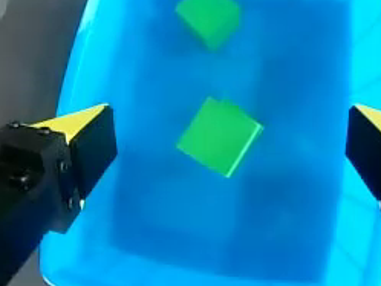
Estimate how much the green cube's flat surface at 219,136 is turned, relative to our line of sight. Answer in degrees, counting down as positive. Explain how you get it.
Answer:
Normal (right, down, forward): [-0.19, -0.01, -0.98]
Result: -1
